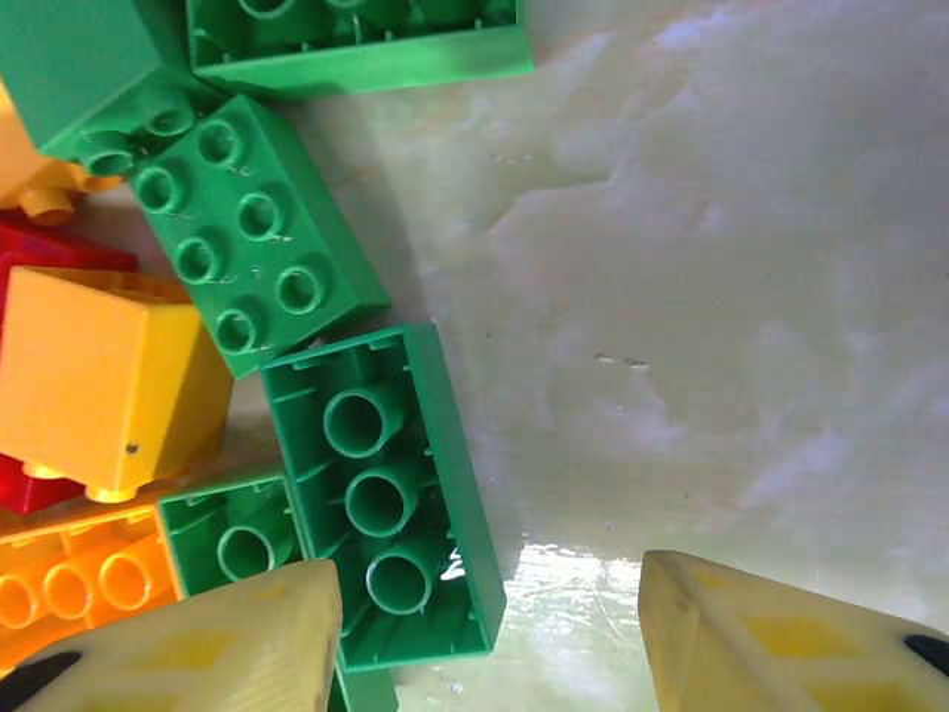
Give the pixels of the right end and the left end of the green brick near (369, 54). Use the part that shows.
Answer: (533, 46) and (193, 63)
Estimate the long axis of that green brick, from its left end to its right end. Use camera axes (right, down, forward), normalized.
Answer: (0.99, 0.02, -0.14)
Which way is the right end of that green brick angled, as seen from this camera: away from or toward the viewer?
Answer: toward
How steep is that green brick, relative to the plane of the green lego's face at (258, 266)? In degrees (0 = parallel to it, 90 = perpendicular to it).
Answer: 4°
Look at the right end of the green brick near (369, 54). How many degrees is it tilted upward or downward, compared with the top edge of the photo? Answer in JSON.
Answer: {"direction": "up", "degrees": 3}
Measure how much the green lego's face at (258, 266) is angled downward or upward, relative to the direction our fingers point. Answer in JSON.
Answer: {"direction": "up", "degrees": 20}
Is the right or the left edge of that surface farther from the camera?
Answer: the left edge
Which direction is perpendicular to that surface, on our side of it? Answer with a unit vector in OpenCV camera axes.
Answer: (-0.20, 0.09, -0.98)
